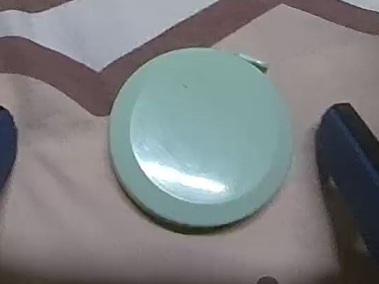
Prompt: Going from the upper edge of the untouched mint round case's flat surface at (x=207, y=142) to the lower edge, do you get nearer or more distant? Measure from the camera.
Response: Nearer

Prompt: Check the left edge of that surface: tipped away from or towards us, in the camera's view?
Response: Towards

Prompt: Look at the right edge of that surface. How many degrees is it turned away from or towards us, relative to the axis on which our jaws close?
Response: Away by 5°

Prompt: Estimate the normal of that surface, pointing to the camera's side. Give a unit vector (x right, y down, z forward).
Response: [0.16, -0.20, -0.97]

